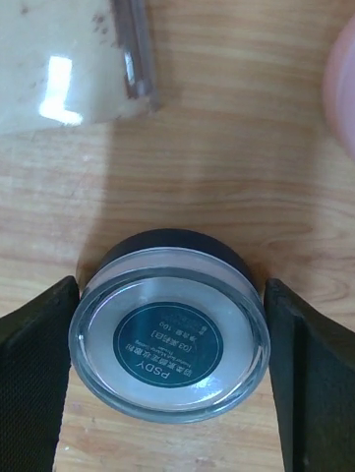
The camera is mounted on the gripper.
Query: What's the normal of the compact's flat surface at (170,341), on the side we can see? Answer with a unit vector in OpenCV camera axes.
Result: x=-0.02, y=0.37, z=-0.93
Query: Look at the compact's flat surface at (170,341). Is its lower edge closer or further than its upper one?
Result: Further.
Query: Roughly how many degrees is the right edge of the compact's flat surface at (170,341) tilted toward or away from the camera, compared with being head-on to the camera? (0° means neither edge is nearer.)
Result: Toward by 2°.
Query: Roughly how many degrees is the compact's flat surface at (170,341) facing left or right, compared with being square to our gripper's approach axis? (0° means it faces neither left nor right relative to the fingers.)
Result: Right by 1°.
